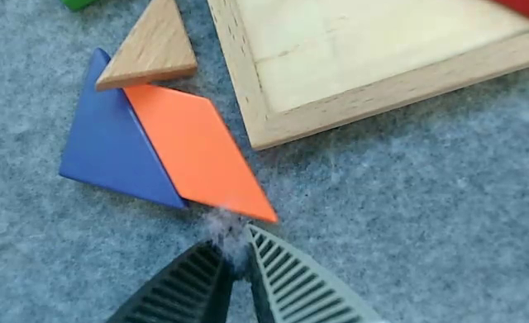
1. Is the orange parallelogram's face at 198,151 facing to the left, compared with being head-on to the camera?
yes
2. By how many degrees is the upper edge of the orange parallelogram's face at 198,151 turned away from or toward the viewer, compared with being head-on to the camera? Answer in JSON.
{"direction": "away", "degrees": 7}
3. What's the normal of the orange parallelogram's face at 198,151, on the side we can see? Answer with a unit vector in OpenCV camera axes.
(-0.08, -0.10, -0.99)
